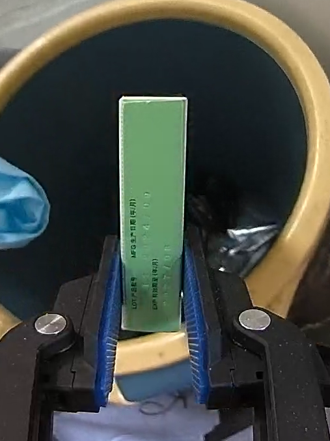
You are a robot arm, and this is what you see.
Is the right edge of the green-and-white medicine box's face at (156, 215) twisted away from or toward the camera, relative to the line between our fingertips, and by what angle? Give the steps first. Normal (right, down, forward): x=0.08, y=0.38, z=-0.92
Line between the fingertips: x=1.00, y=0.00, z=0.03
Result: 3 degrees away.
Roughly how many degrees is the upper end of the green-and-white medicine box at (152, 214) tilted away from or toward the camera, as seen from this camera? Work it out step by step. Ends: upper (149, 96); lower (156, 332)
Axis, lower to upper (right, down, forward): x=-0.02, y=-0.92, z=-0.39
Result: 24 degrees toward.
